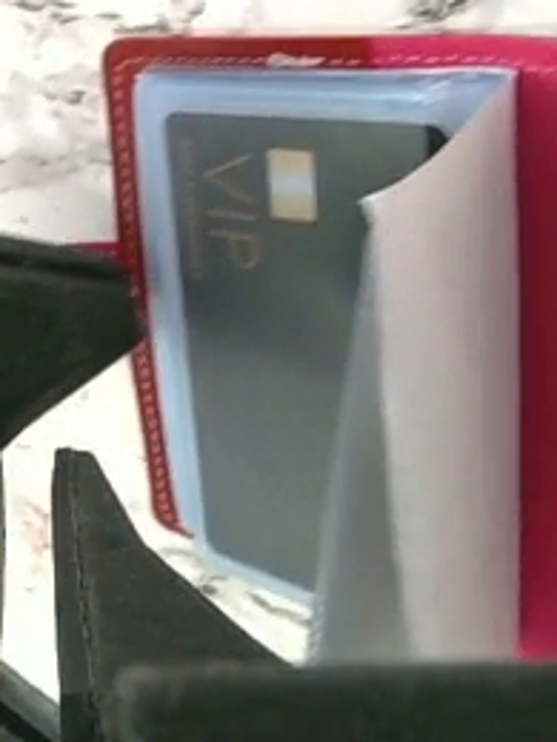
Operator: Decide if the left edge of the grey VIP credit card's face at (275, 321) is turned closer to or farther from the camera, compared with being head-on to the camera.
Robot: Farther
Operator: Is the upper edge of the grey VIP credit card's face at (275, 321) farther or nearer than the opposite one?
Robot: Nearer
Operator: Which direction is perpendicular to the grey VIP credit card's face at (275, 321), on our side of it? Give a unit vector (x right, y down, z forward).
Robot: (-0.61, 0.36, -0.71)
